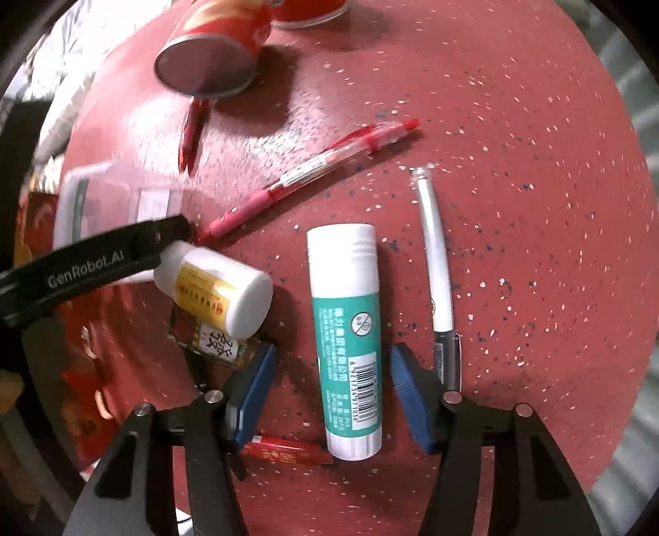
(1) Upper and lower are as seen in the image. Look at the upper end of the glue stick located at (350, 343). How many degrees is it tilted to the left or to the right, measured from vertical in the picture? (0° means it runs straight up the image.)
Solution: 5° left
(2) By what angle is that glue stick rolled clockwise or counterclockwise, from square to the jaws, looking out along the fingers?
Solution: 6° CCW
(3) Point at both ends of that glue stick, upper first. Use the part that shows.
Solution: (339, 223) and (358, 461)
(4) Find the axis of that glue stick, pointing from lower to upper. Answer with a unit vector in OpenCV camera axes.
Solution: (-0.09, -1.00, 0.00)
